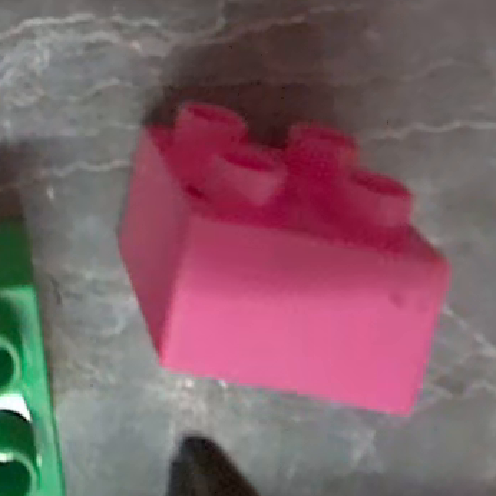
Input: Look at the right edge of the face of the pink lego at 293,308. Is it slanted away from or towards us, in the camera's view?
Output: Away
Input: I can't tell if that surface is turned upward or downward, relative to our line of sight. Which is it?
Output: Down
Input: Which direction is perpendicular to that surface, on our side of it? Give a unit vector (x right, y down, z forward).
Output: x=0.24, y=0.43, z=-0.87
